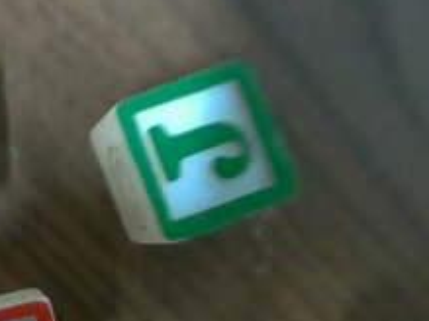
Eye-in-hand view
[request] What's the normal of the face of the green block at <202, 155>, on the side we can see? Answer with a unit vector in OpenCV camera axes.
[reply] (0.34, -0.15, -0.93)
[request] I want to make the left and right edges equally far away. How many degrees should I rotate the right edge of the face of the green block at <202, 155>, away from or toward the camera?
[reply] Turn it toward the camera by 19°.
